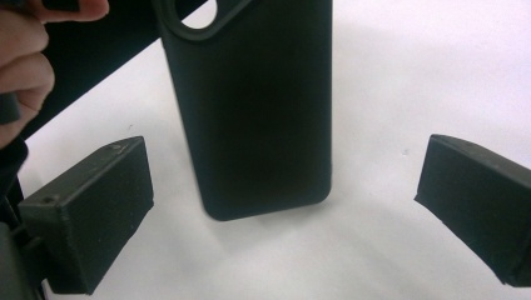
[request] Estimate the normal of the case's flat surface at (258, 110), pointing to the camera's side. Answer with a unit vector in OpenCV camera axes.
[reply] x=0.12, y=0.42, z=-0.90
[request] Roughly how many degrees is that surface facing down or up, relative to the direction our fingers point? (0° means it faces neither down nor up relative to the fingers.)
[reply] 7° down.
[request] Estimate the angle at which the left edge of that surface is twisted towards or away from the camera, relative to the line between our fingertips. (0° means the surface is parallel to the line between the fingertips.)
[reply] 6° towards the camera.
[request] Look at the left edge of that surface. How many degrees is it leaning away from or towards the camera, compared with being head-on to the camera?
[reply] 6° towards the camera.
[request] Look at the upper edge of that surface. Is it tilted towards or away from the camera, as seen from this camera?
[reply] Towards the camera.
